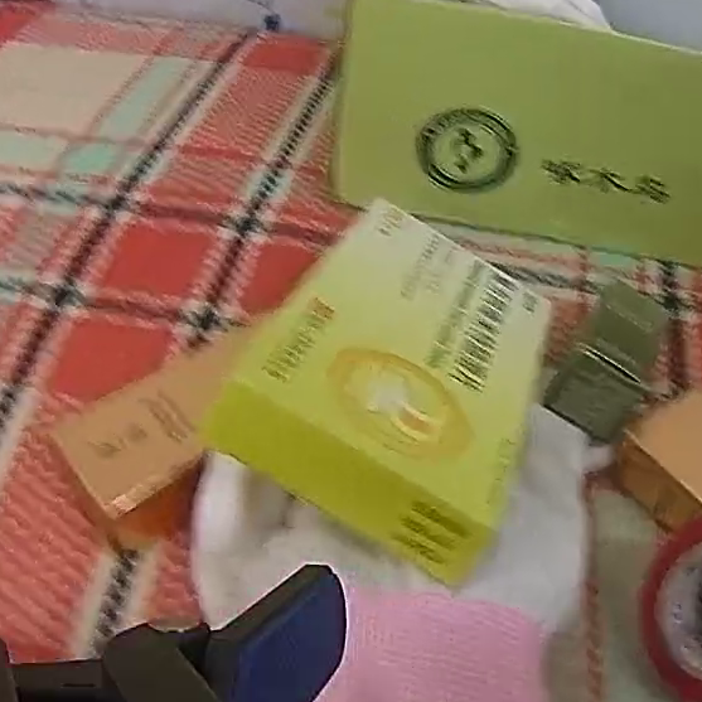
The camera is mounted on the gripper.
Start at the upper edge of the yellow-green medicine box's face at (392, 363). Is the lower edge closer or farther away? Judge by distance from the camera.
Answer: closer
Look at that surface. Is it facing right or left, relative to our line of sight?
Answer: right
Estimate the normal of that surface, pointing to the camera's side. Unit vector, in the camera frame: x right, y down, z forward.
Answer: (0.43, -0.72, -0.54)
